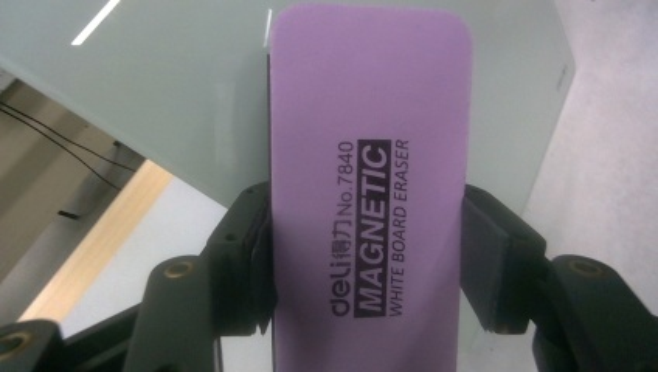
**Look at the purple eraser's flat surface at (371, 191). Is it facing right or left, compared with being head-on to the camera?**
right

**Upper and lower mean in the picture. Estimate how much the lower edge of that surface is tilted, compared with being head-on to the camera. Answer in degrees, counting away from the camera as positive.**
5

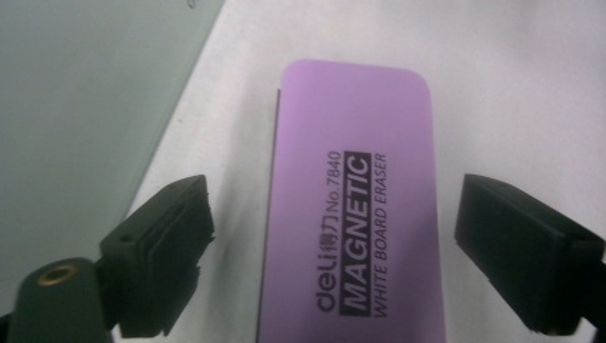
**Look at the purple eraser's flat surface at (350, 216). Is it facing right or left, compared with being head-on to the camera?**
right

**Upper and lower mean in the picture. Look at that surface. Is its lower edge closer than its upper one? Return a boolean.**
true

